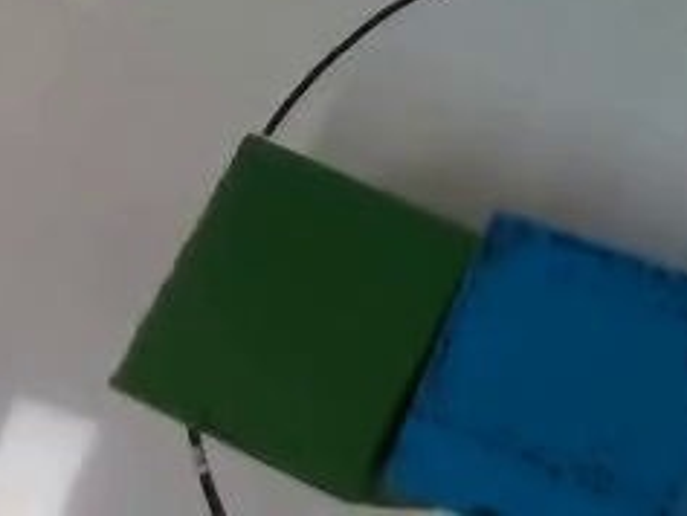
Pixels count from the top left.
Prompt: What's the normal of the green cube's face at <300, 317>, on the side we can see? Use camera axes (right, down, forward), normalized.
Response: (-0.36, -0.20, -0.91)

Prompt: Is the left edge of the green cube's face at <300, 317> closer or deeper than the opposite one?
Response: deeper

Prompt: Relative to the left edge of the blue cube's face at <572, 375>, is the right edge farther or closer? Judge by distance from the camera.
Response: closer

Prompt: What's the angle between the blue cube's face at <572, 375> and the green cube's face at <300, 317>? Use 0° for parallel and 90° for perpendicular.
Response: 0 deg

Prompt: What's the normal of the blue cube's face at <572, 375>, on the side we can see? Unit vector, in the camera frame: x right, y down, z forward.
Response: (-0.36, -0.20, -0.91)

